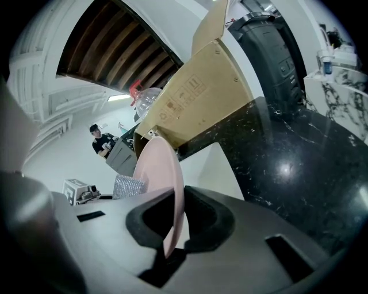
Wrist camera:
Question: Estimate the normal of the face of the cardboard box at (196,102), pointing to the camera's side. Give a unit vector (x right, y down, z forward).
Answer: [0.01, 0.67, -0.74]

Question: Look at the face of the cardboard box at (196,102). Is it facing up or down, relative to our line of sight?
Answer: down

